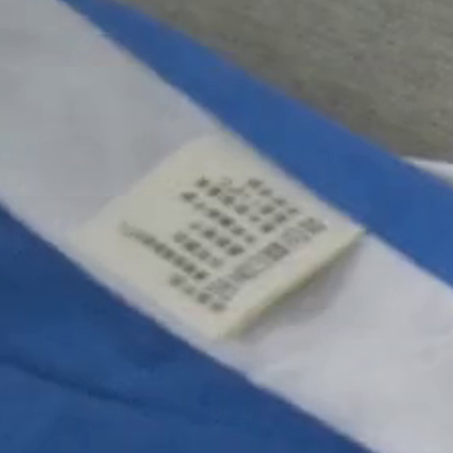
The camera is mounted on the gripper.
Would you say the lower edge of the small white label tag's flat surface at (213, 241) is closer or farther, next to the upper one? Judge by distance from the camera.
Closer.
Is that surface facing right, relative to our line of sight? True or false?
False.
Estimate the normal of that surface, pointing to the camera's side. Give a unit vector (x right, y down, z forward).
[-0.37, -0.61, -0.70]
